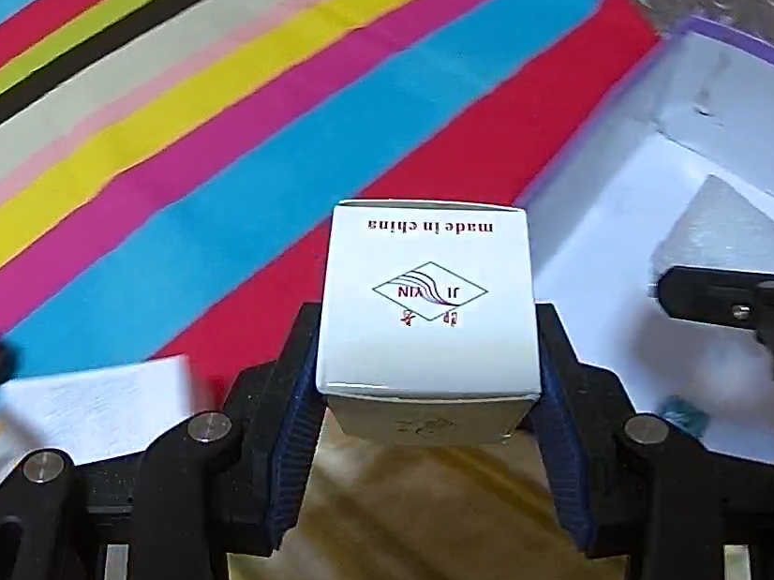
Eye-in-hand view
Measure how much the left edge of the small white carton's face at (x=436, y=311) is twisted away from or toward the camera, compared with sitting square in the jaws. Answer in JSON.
{"direction": "none", "degrees": 0}
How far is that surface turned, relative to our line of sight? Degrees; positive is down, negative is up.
-22
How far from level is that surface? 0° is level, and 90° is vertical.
6°
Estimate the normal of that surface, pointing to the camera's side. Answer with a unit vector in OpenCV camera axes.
(-0.04, -0.40, -0.91)
